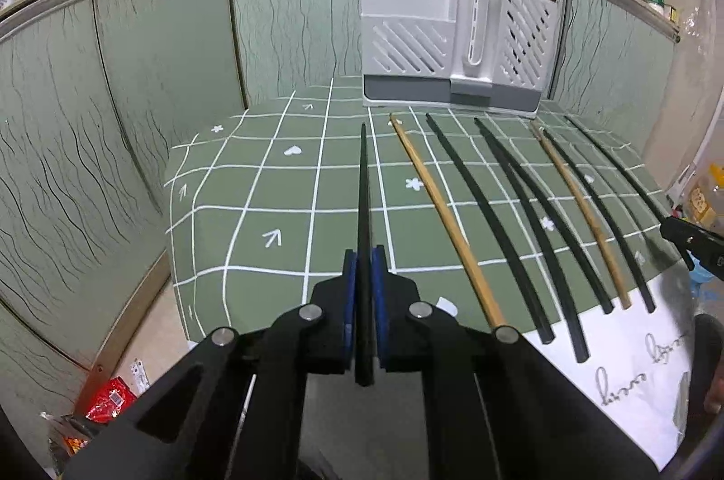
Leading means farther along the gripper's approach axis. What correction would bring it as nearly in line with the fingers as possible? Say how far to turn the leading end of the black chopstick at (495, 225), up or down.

Turn it down by 27 degrees

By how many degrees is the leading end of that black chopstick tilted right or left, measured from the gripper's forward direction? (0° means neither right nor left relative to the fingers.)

Left by 8 degrees

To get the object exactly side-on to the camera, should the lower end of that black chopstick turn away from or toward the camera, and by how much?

Turn it away from the camera by 39 degrees

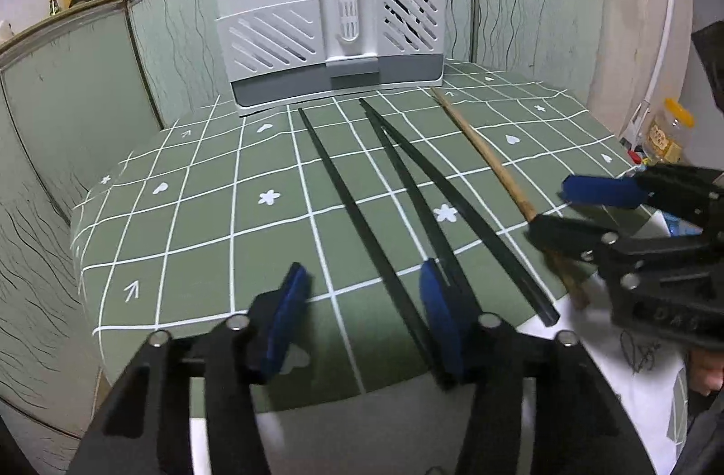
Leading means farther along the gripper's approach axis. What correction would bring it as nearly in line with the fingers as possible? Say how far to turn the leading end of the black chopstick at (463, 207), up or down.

Turn it down by 27 degrees

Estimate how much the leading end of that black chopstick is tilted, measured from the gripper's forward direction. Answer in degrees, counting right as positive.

-24

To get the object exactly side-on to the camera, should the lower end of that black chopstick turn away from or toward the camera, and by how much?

Turn it away from the camera by 40 degrees

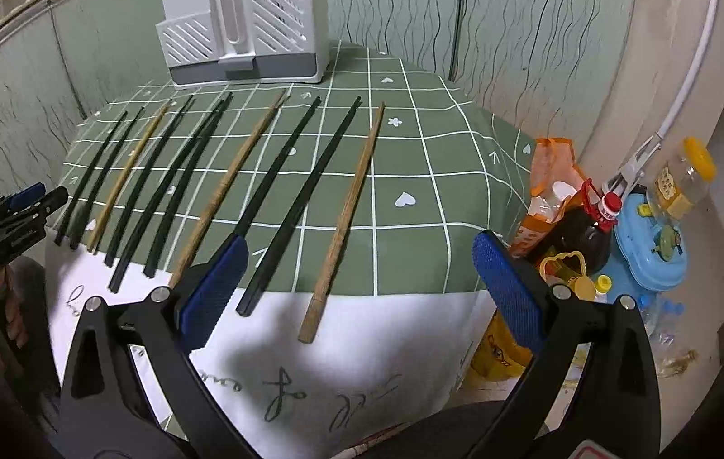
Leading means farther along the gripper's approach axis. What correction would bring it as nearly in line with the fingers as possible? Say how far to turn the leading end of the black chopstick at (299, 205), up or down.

Turn it down by 28 degrees

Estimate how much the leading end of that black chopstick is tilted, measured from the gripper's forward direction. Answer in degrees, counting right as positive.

19

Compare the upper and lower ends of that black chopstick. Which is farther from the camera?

The upper end

